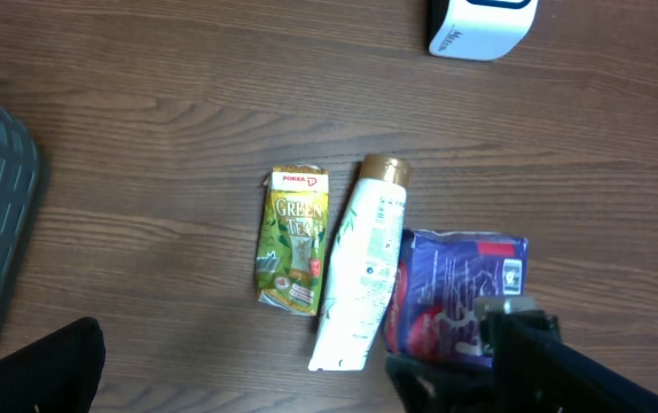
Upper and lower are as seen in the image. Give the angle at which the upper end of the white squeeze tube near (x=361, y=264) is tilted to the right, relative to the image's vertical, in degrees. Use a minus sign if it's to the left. 13
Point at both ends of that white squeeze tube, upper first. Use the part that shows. (x=387, y=156) and (x=334, y=378)
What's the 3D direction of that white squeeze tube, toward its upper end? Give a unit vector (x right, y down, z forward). [0.23, -0.97, 0.10]
